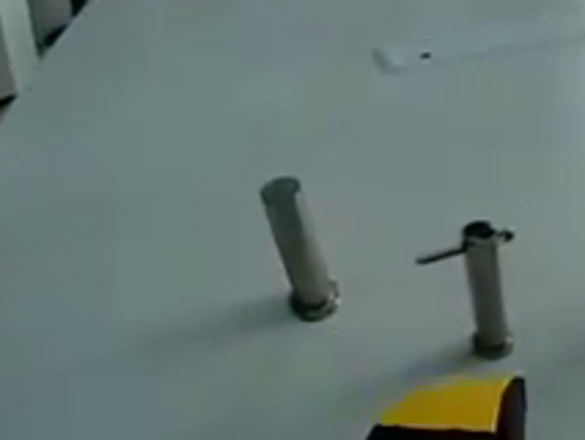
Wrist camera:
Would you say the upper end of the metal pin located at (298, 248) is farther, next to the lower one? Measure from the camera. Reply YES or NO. NO
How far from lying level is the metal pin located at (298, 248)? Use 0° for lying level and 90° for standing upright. 87 deg
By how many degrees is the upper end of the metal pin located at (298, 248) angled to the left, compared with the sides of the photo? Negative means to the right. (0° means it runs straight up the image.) 18
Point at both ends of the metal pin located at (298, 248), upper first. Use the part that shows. (277, 178) and (322, 317)
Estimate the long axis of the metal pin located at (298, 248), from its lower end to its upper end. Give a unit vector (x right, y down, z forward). [-0.25, -0.82, -0.52]
